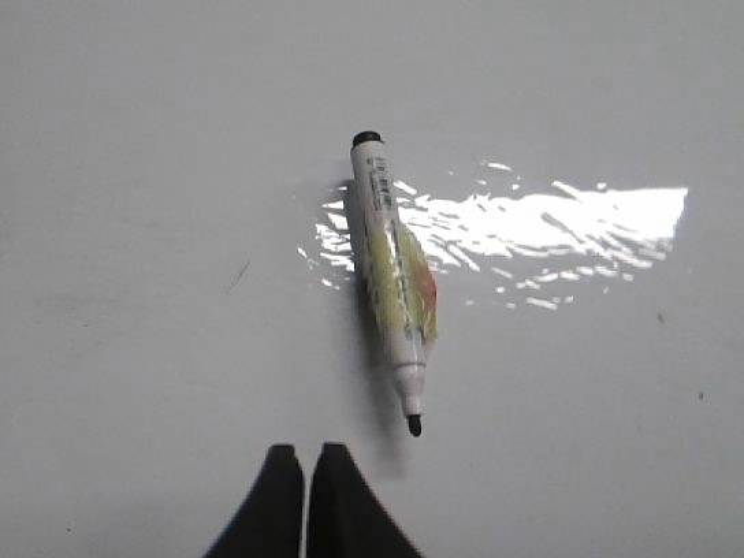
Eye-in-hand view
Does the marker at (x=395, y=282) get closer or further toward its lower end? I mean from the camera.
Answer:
Closer.
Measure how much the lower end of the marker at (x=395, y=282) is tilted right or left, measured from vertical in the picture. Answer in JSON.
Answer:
{"direction": "right", "degrees": 11}
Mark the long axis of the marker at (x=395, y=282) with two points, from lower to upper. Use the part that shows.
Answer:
(x=425, y=434) and (x=366, y=131)
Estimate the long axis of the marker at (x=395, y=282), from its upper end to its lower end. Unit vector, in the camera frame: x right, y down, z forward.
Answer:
[0.17, 0.91, -0.38]
